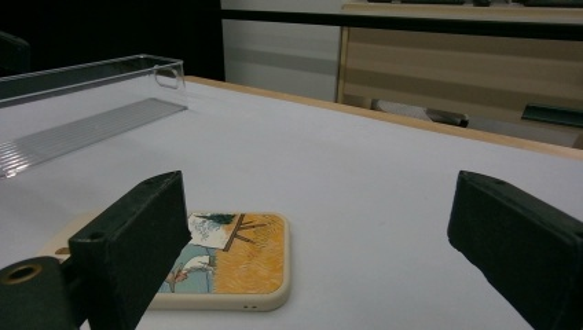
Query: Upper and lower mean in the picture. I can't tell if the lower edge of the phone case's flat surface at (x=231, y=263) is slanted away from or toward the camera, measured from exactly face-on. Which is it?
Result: toward the camera
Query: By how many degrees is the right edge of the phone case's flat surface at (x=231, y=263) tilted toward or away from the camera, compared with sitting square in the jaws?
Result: 0°
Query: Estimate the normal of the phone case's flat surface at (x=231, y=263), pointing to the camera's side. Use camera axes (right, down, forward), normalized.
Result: (0.01, -0.86, -0.51)
